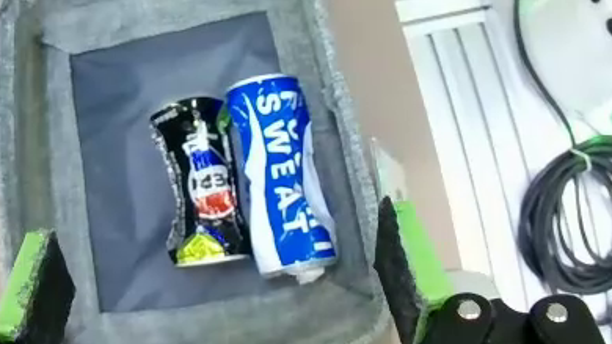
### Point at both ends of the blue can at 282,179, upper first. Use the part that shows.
267,74 and 296,284

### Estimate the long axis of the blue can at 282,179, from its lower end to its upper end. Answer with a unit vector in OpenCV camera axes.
[-0.15, -0.95, 0.26]

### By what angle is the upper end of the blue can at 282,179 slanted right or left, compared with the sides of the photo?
left by 8 degrees

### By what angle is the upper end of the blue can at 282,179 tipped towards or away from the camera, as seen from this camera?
away from the camera by 15 degrees

